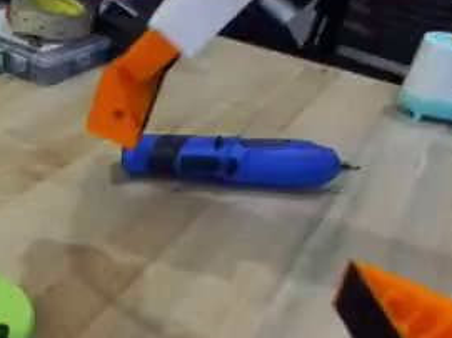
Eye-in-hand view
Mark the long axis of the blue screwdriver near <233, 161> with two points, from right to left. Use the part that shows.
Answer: <355, 170> and <122, 153>
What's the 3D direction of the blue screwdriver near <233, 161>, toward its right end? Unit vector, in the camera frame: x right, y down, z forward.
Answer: x=0.98, y=0.09, z=0.20
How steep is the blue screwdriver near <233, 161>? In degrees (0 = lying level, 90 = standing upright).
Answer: 3 degrees
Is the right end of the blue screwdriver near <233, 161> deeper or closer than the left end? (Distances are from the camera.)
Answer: deeper
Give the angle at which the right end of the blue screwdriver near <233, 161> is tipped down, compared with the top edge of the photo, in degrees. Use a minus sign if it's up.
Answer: 4
